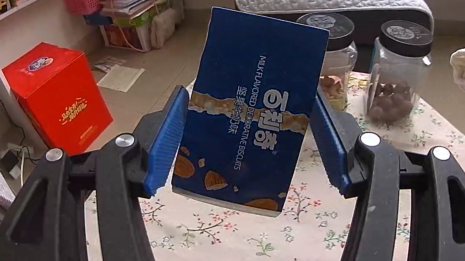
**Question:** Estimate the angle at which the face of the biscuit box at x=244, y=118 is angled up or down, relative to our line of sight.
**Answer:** 10 degrees down.

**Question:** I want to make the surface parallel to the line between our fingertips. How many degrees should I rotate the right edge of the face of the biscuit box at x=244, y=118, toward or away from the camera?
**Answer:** Turn it 5 degrees away from the camera.

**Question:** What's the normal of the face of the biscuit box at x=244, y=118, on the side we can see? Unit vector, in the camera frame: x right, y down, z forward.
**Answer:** x=-0.12, y=0.22, z=-0.97

